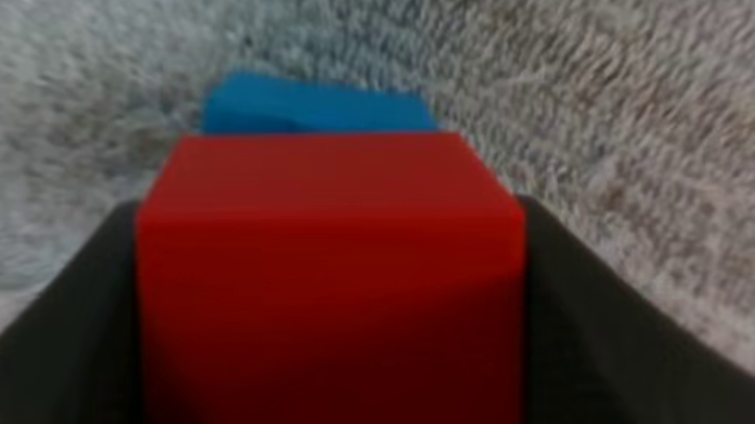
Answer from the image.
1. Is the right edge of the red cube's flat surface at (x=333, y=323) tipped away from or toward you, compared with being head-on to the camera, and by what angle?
4° away
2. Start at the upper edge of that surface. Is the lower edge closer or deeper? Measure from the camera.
deeper
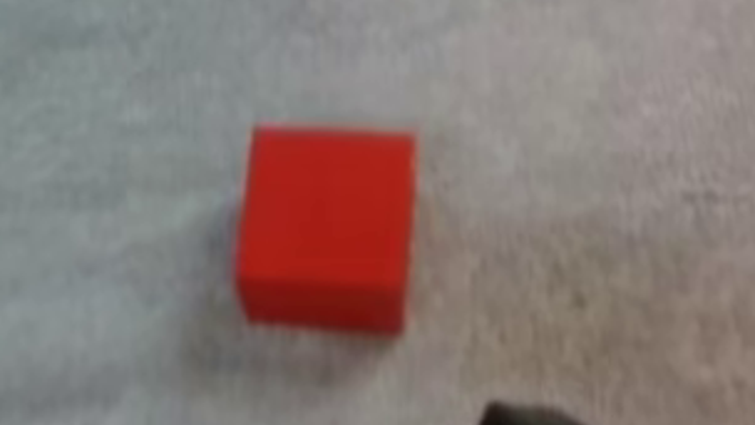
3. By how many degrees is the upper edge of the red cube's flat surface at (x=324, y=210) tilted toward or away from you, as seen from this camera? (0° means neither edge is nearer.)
18° away
